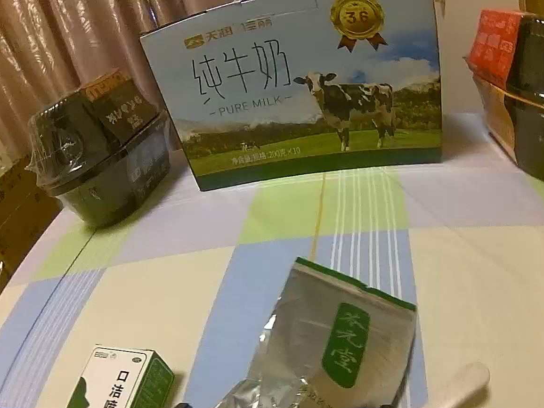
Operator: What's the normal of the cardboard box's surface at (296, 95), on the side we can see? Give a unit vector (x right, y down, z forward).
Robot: (-0.12, 0.53, -0.84)
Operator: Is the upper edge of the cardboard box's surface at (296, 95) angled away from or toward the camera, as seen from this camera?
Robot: Toward the camera
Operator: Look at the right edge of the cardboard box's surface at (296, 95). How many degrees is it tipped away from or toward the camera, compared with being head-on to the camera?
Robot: Toward the camera by 4 deg
